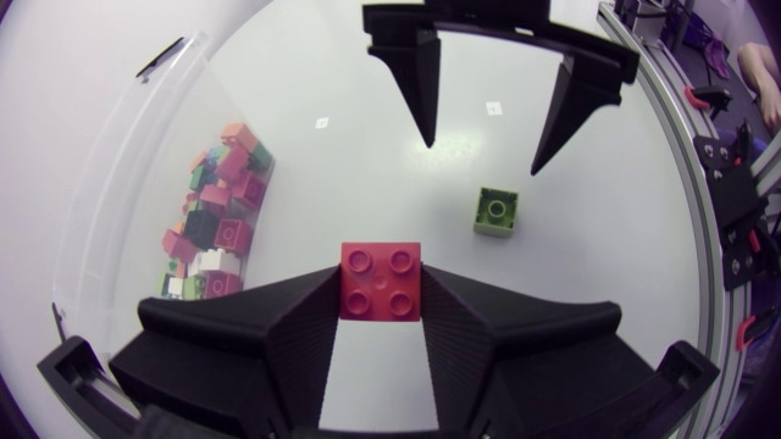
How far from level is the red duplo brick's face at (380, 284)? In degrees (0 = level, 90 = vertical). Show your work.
Normal (right, down, forward): x=-0.02, y=-0.19, z=-0.98
Up: x=-0.25, y=-0.34, z=-0.91
Result: 16°
